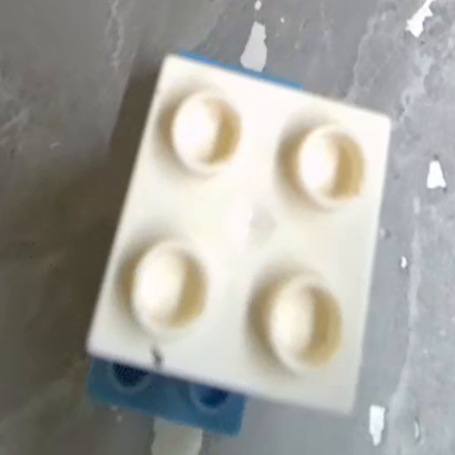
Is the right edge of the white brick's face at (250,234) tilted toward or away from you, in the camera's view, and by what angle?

4 degrees away

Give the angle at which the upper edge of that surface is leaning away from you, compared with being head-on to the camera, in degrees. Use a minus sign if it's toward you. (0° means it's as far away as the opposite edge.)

-3

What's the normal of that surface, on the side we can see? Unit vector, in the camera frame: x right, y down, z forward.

[0.04, 0.04, -1.00]

